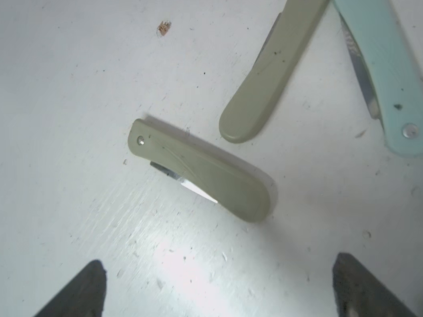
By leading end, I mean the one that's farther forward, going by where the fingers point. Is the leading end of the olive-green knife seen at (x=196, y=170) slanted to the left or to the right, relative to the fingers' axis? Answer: left
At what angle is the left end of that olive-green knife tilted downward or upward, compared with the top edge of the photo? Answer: up by 29 deg
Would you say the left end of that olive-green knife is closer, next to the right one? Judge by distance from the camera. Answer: no
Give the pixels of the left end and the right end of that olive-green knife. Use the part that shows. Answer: (x=128, y=133) and (x=269, y=210)
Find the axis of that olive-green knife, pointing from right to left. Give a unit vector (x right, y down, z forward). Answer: x=-0.86, y=-0.41, z=0.30
